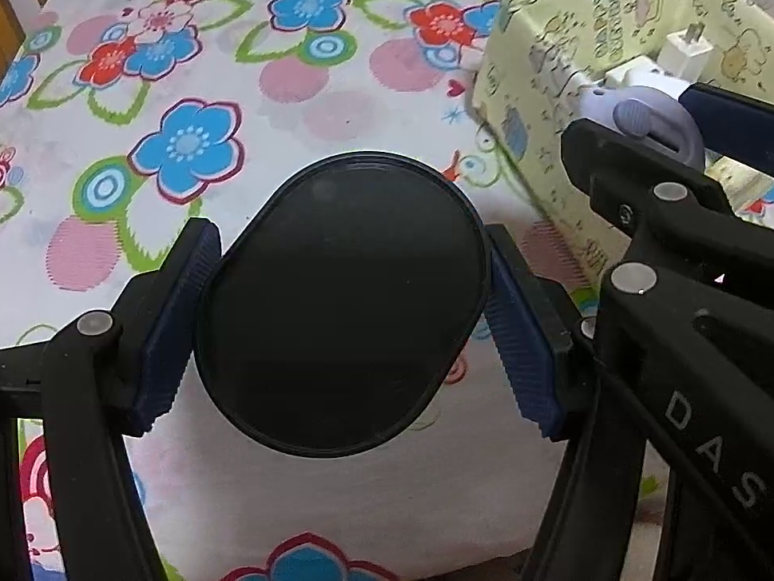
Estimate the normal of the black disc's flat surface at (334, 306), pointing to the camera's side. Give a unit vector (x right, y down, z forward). [0.06, -0.30, -0.95]
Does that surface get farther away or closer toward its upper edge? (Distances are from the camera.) farther away
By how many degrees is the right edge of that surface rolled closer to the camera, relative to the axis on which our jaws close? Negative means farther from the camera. 2
